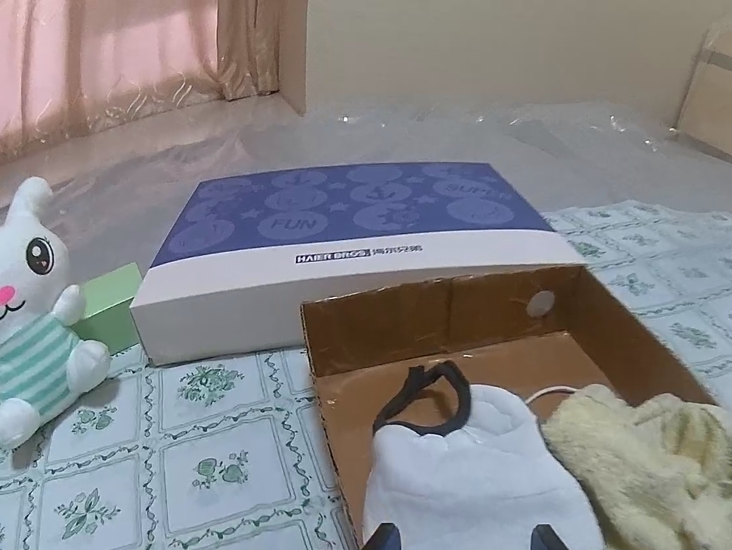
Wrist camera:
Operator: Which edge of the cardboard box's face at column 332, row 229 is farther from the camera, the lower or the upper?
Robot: Upper.
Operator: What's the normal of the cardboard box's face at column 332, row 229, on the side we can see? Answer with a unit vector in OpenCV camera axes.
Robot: [-0.03, -0.86, -0.50]
